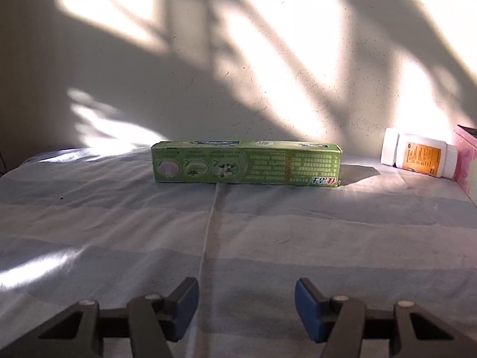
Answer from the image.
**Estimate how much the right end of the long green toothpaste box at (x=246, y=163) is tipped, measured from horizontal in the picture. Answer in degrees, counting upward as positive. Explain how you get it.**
Ends: right (x=342, y=164); left (x=151, y=165)
Result: 0

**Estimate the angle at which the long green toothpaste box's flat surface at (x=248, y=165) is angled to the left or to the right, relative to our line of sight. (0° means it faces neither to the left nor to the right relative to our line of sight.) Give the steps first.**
Normal (right, down, forward): (-0.08, 0.28, -0.96)
Result: 3 deg left

